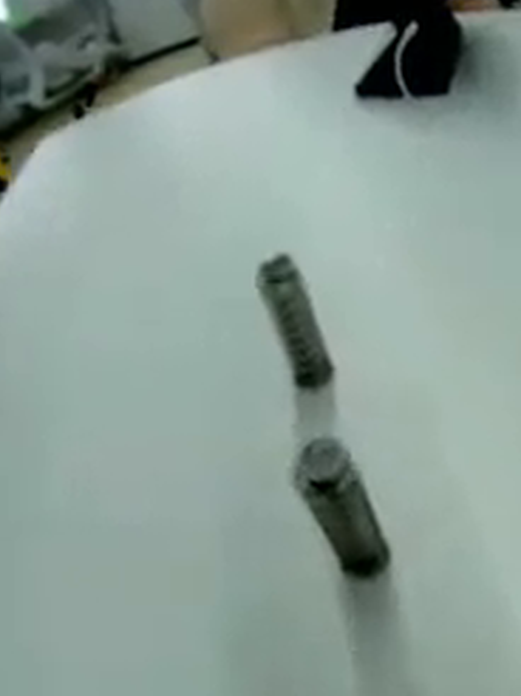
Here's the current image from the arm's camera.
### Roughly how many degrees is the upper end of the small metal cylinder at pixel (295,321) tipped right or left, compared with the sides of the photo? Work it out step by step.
Ends: upper (271,257); lower (319,386)
Result: left by 20 degrees

